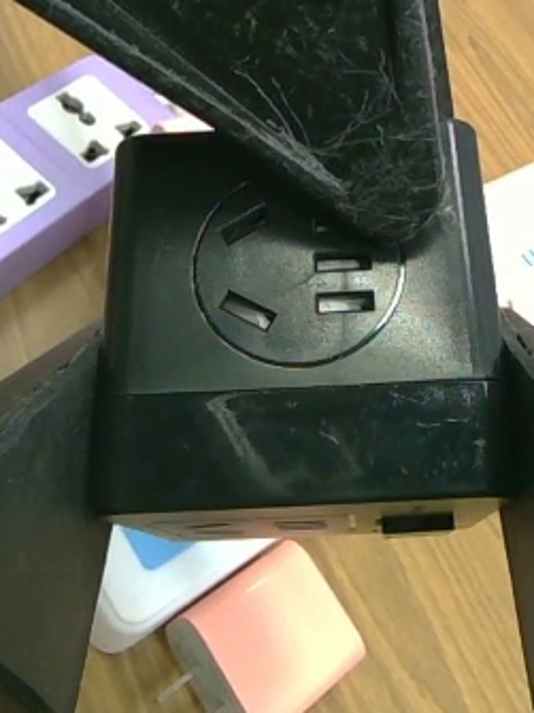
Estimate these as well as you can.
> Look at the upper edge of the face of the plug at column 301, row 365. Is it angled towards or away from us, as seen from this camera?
away
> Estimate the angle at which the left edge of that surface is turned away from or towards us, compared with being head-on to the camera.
4 degrees away
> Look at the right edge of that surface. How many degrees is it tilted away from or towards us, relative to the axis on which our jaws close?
1 degree towards
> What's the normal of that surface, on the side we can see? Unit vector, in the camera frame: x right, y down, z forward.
(-0.11, -0.23, -0.97)
